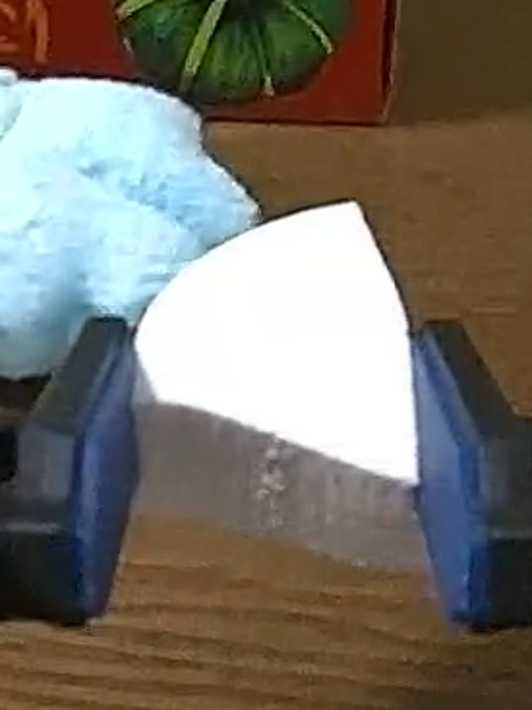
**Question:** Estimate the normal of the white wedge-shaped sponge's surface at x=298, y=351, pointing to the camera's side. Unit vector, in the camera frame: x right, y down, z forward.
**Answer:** [0.11, -0.72, -0.68]

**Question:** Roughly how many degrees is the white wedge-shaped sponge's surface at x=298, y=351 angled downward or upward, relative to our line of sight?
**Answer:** up by 47 deg

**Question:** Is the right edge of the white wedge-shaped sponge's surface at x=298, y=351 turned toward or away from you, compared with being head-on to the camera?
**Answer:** away

